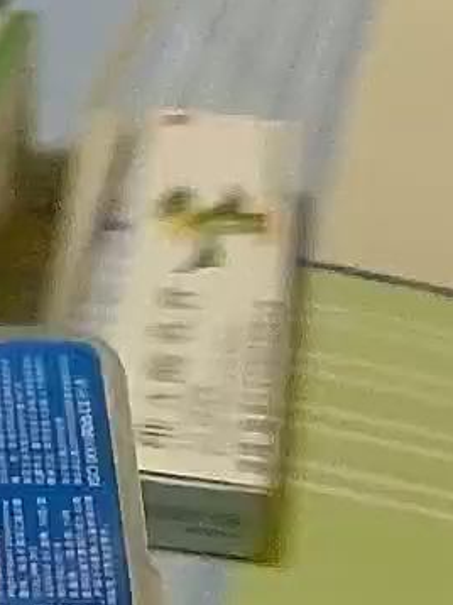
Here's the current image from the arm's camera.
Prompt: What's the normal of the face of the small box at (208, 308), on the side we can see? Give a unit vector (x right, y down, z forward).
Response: (0.10, -0.70, -0.71)

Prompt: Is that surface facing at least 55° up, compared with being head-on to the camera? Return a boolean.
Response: False

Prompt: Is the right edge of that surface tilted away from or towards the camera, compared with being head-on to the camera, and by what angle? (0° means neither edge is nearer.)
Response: Away by 8°

